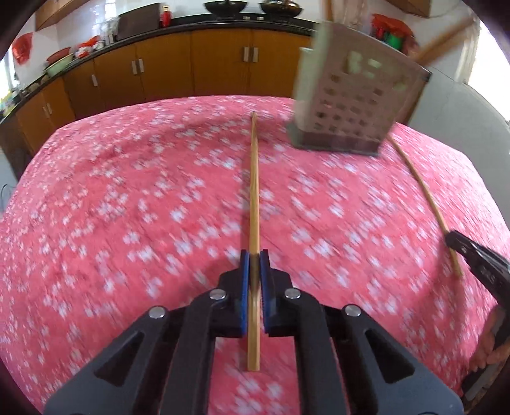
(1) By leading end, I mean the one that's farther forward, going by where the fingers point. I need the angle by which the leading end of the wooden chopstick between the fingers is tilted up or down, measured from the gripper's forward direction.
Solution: 40 degrees up.
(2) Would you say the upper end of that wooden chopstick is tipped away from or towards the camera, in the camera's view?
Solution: Away.
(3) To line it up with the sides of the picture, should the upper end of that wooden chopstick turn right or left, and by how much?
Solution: 0 degrees.
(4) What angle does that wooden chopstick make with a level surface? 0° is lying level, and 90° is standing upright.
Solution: 0 degrees.
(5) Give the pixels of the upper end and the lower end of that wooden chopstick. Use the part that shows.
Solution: [254, 112] and [254, 370]
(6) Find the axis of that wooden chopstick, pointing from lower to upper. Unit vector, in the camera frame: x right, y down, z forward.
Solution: (0.00, -0.82, 0.58)
